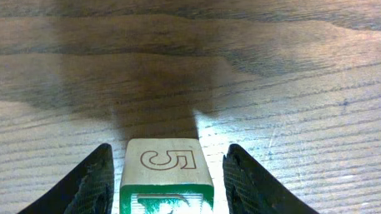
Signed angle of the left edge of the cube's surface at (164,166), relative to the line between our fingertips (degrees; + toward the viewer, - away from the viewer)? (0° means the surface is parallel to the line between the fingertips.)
0
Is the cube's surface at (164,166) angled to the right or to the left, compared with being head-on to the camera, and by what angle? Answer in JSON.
{"direction": "none", "degrees": 0}
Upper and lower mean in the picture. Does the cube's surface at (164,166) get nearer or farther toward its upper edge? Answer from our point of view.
farther
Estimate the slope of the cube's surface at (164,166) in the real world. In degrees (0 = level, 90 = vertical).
87°
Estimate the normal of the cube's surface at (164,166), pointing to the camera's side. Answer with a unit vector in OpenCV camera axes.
x=0.03, y=-0.92, z=-0.40
